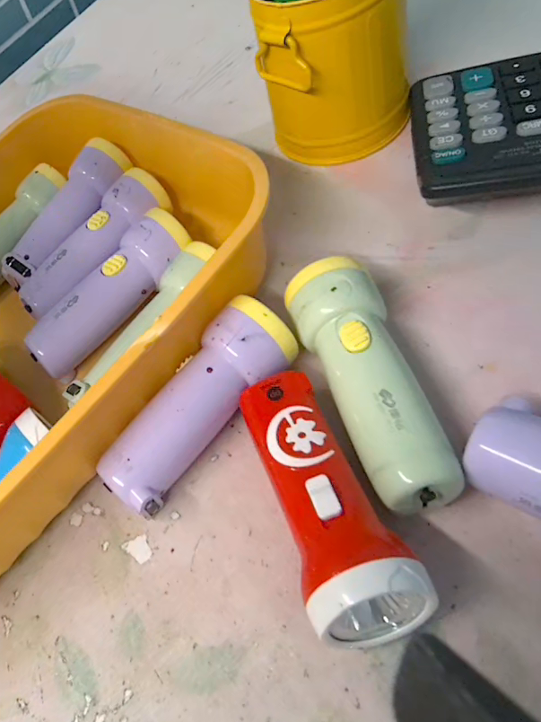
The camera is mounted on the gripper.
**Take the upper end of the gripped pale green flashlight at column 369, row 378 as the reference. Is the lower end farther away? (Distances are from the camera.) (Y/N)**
N

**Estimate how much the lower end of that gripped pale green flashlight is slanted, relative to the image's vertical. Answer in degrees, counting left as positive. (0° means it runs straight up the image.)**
-25

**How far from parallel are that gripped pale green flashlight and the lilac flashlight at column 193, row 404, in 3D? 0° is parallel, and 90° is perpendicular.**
56°.

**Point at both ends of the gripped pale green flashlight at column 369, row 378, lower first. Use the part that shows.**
column 430, row 507 and column 313, row 262

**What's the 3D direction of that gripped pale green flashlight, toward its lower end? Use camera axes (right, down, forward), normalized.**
x=0.30, y=0.81, z=-0.51

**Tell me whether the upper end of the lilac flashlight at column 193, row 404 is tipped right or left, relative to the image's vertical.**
Right.

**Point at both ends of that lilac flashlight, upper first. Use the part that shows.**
column 268, row 309 and column 118, row 499

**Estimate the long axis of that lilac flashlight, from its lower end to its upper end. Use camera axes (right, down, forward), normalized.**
x=0.61, y=-0.76, z=0.25

